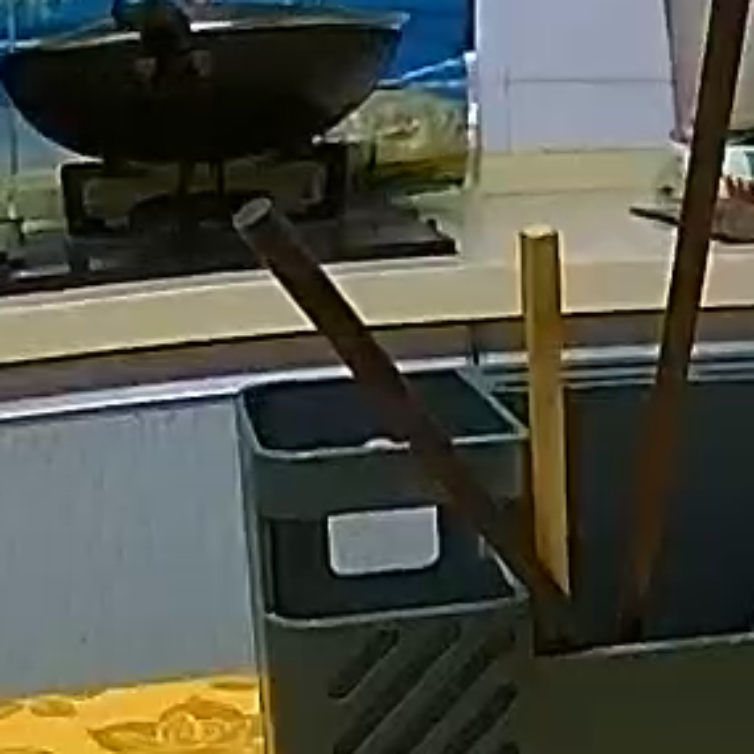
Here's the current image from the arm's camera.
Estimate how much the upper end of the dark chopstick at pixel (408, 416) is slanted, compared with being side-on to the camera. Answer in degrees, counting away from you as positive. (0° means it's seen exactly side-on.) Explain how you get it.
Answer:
Ends: upper (244, 205); lower (569, 629)
Axis, lower to upper (right, down, forward): (-0.51, -0.67, -0.54)
Result: -35
